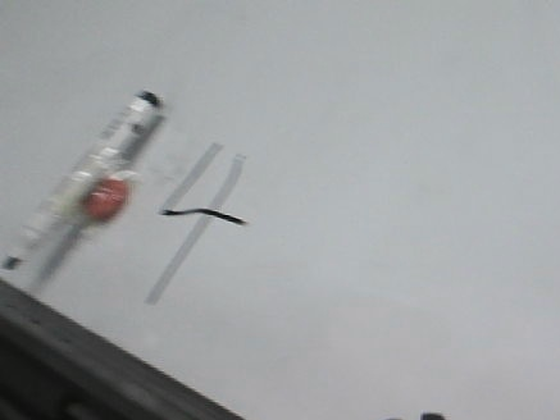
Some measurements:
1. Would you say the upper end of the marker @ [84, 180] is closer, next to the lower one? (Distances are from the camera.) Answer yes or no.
No
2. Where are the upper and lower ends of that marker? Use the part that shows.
[159, 98] and [4, 267]
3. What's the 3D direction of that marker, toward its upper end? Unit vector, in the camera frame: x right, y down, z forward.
(0.58, -0.76, 0.30)
